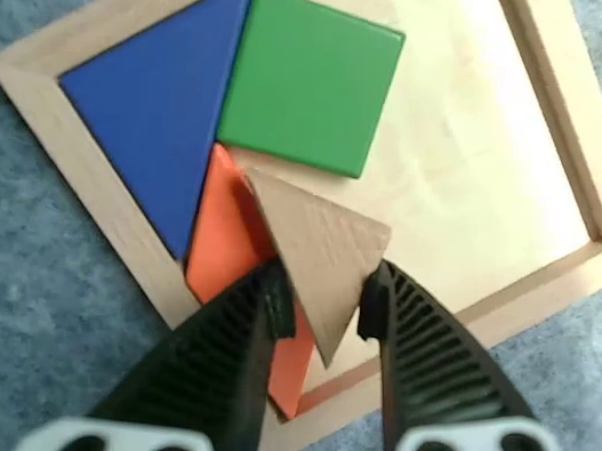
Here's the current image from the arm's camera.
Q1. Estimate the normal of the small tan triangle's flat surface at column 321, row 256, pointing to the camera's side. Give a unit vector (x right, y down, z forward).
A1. [0.10, 0.18, -0.98]

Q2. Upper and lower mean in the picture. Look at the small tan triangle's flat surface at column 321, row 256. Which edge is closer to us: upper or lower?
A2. the upper edge

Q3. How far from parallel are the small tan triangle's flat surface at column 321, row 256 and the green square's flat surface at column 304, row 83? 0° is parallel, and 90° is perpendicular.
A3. 8 degrees

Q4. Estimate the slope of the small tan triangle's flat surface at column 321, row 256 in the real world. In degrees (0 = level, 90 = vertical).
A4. 7 degrees

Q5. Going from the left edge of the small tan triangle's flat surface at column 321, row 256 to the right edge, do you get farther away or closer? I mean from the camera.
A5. farther away

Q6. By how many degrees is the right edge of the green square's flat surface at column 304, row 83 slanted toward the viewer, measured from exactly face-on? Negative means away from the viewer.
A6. -2

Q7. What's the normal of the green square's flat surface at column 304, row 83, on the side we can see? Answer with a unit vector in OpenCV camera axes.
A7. [0.04, 0.30, -0.95]

